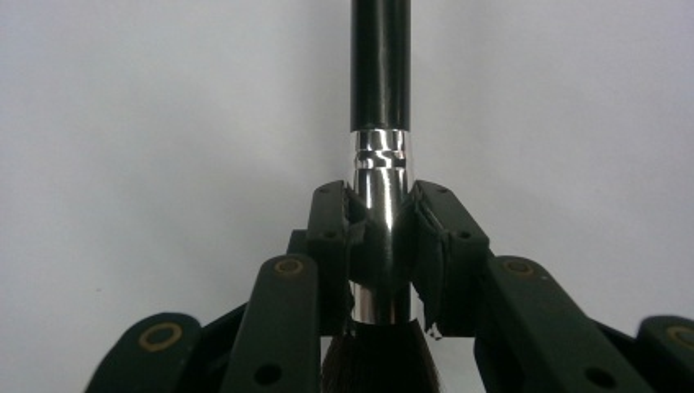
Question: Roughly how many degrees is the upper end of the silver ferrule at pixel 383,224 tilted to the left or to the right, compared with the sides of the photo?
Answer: 1 degree left

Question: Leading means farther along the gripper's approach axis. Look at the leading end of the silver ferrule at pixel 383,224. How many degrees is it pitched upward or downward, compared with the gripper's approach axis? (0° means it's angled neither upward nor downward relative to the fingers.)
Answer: 70 degrees up

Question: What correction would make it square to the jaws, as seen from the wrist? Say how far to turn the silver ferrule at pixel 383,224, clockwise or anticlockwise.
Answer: turn it 1 degree clockwise

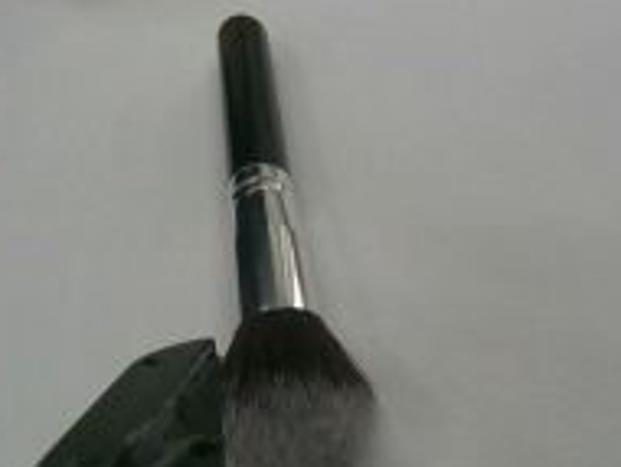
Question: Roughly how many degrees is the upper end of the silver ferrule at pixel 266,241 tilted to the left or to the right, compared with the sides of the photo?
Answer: 6 degrees left

